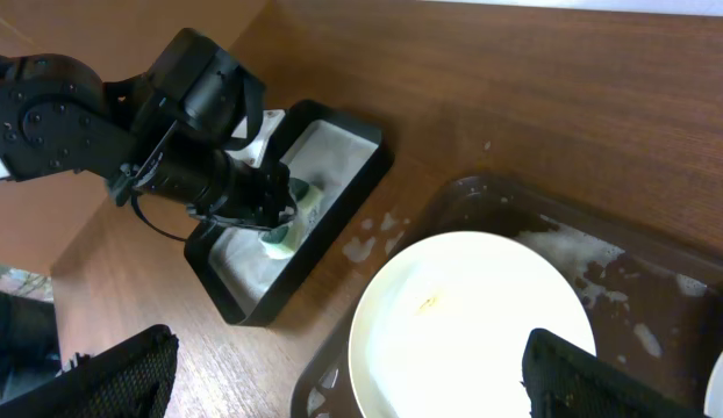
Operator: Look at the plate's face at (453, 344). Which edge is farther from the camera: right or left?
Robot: the left edge
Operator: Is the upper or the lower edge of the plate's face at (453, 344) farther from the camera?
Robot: the upper edge
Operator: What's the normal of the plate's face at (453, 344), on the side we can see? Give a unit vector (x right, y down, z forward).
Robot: [-0.49, -0.44, -0.75]
